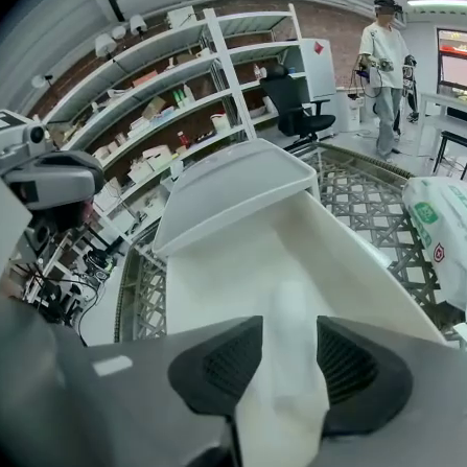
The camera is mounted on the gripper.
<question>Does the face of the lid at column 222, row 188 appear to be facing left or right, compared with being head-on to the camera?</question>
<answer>left</answer>
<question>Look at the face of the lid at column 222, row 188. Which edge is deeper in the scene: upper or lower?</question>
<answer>upper</answer>
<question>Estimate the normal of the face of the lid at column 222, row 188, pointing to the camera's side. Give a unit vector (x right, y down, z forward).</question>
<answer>x=-0.45, y=-0.64, z=-0.63</answer>
